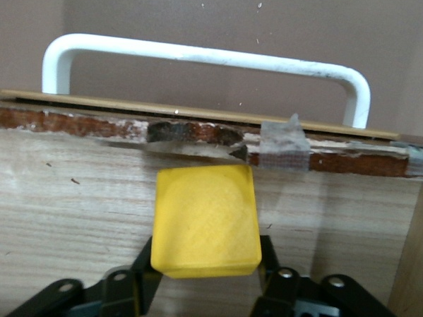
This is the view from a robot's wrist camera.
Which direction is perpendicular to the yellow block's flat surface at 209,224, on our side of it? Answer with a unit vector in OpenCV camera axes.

(-0.10, -0.25, -0.96)

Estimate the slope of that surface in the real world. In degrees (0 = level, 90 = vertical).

32°

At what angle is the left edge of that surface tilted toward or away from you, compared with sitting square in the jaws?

3° away

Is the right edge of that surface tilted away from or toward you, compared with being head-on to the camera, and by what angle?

6° toward

